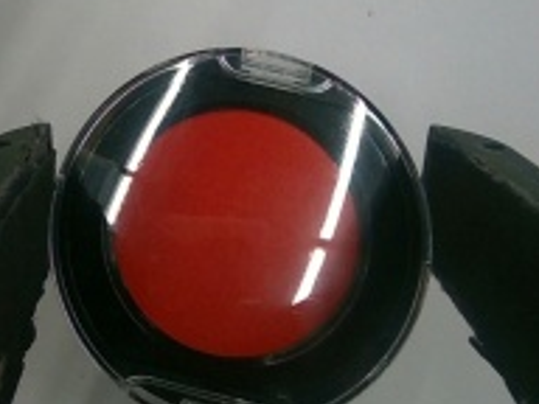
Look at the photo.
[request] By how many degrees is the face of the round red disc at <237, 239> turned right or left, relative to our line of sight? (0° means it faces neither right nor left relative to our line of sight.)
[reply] 5 deg right
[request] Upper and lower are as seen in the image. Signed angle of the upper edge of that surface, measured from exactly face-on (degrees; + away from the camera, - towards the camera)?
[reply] 5
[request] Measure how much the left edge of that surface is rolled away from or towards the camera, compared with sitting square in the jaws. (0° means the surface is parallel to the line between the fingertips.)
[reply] 0 deg
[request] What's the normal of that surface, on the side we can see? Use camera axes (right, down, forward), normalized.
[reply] (0.14, -0.14, -0.98)
